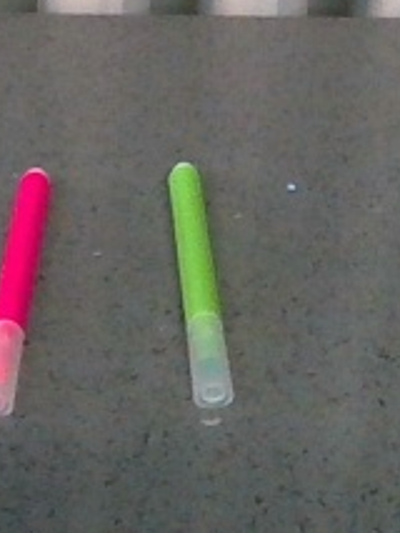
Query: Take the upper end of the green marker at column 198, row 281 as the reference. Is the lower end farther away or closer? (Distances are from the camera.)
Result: closer
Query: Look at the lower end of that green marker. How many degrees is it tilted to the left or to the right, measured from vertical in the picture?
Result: 8° right
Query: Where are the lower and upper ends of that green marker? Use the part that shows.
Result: column 214, row 407 and column 182, row 163
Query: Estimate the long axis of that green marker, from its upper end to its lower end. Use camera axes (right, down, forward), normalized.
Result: x=0.09, y=0.71, z=-0.70
